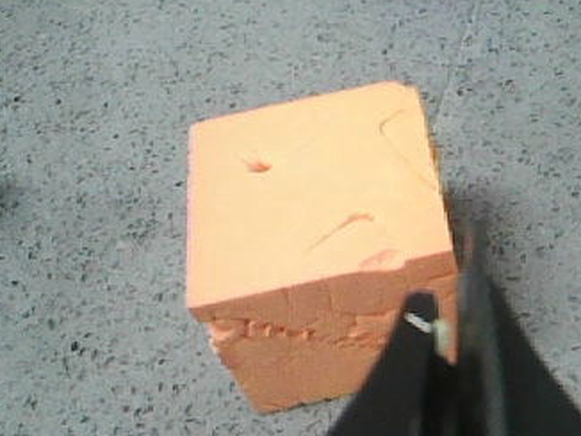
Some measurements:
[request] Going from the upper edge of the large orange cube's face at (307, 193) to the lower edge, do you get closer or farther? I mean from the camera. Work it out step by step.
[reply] Normal (right, down, forward): (-0.23, -0.58, -0.78)
Result: closer
